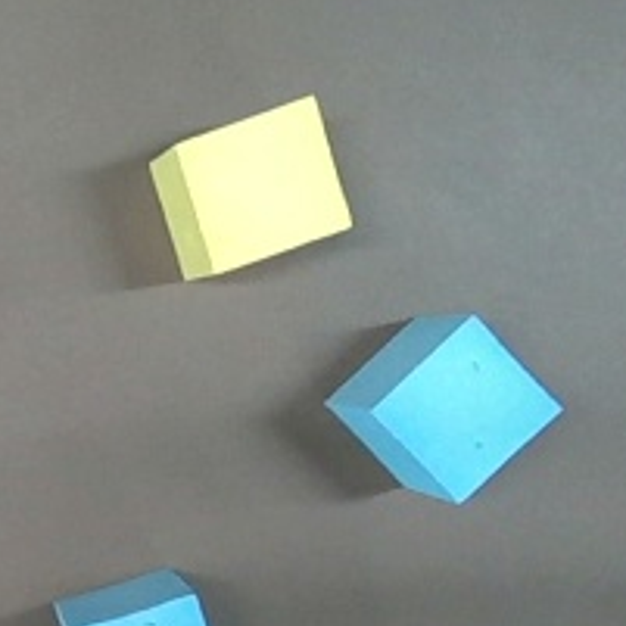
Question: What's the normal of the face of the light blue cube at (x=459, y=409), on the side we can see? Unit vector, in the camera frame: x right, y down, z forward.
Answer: (0.29, -0.02, -0.96)

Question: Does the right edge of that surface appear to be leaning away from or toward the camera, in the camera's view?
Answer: away from the camera

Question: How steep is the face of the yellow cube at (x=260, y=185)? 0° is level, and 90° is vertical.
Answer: 0 degrees

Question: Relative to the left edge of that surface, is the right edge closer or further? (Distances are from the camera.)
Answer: further

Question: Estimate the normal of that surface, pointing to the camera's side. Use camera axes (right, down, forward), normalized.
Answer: (0.31, 0.00, -0.95)

